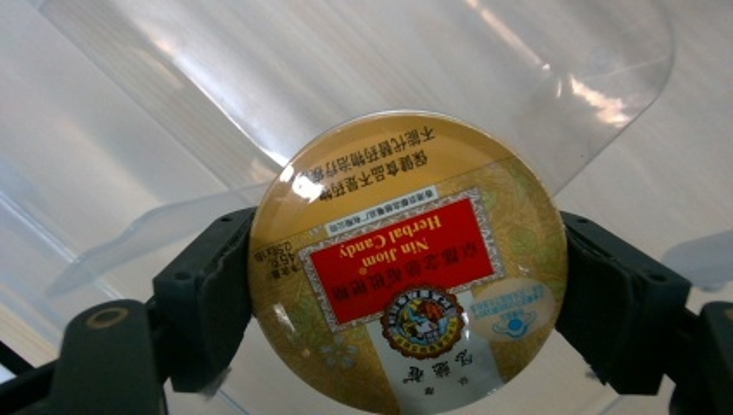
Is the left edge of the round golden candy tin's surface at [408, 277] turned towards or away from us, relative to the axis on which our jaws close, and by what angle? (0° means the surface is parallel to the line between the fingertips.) away by 2 deg
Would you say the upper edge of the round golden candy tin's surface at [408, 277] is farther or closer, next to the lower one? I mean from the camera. closer
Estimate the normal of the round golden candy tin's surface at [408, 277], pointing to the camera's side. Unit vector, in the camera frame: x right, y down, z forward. (-0.03, 0.15, -0.99)
